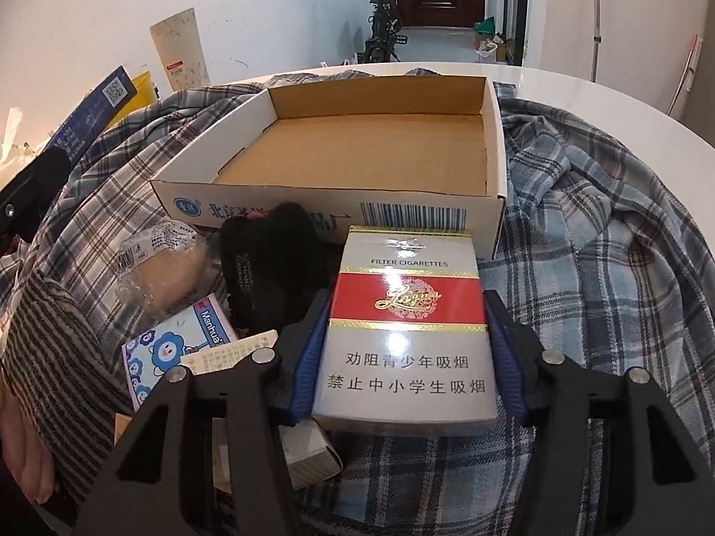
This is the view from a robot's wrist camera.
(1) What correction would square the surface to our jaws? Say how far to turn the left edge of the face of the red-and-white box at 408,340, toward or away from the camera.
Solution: Turn it 1 degree away from the camera.
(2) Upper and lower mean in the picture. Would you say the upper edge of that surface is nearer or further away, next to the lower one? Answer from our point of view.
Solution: Further away.
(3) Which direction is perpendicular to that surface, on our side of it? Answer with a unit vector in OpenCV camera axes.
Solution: (-0.08, -0.68, -0.73)
